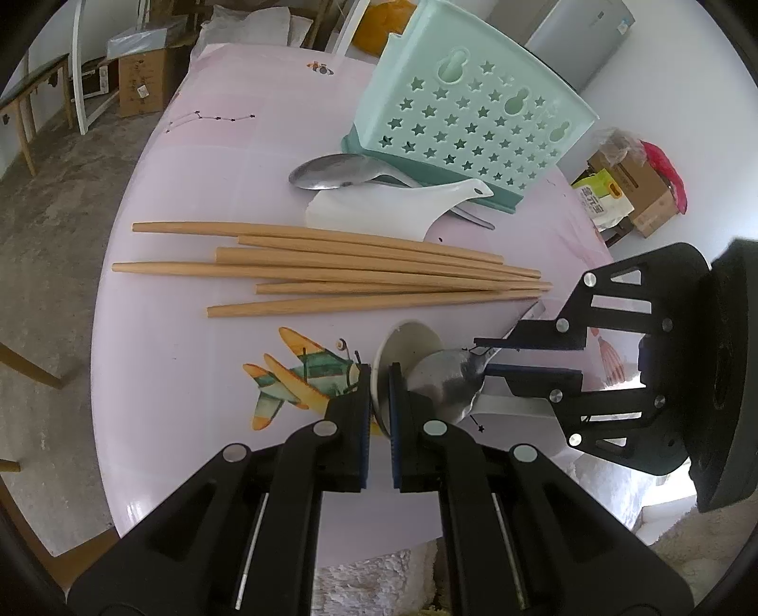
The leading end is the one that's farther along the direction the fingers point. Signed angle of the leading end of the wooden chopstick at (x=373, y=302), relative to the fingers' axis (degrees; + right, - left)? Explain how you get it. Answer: Ends: right (x=539, y=293); left (x=207, y=311)
Axis, left to right (right, down, forward): [0.90, -0.06, 0.43]
Fingers: [0.00, -0.29, 0.96]
Result: 65
